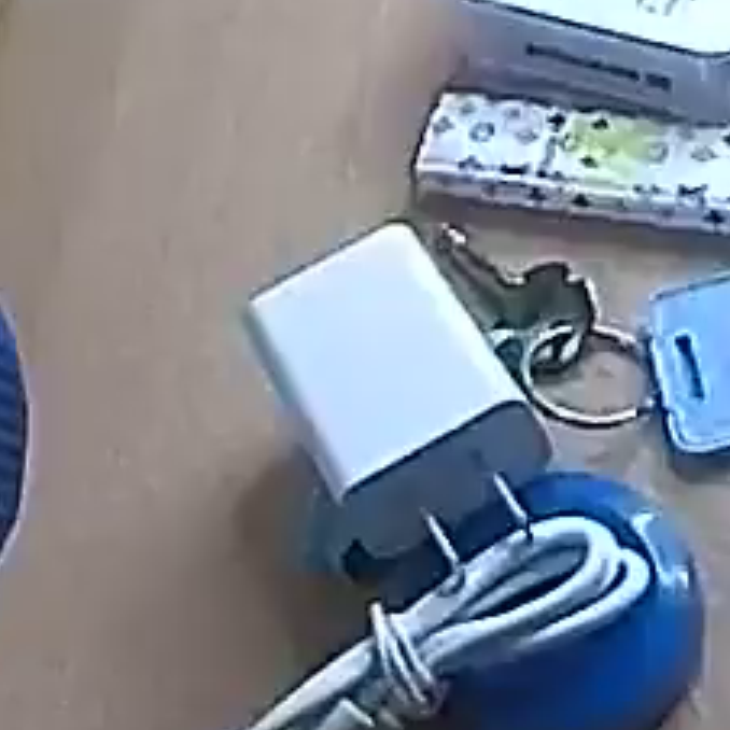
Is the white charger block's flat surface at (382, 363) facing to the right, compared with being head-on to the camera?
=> no
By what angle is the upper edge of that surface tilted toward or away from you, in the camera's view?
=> 35 degrees away from me
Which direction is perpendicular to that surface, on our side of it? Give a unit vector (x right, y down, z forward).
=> x=-0.31, y=-0.55, z=-0.78
